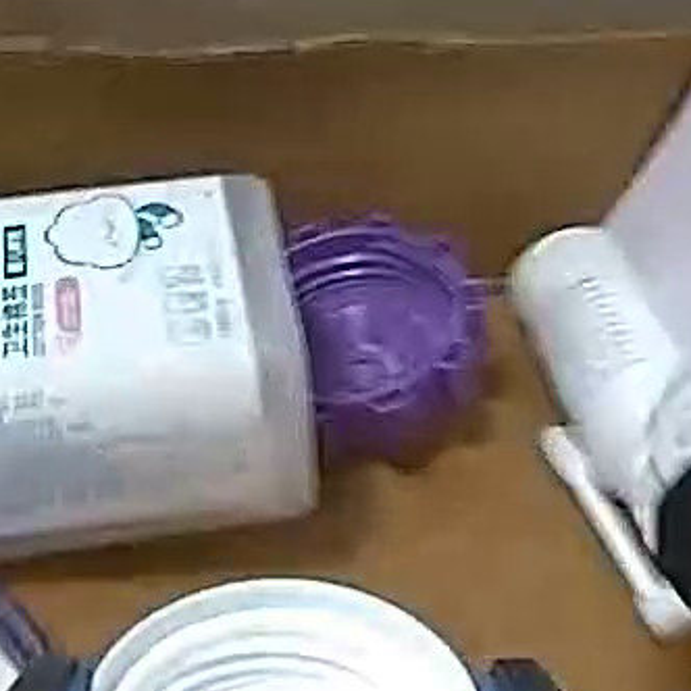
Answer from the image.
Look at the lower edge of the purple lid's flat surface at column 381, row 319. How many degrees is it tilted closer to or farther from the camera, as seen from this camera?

40 degrees closer

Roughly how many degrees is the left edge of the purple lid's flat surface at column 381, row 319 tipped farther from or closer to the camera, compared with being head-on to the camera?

0 degrees

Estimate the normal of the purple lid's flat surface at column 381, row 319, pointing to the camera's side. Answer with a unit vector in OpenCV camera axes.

x=-0.02, y=-0.63, z=-0.78

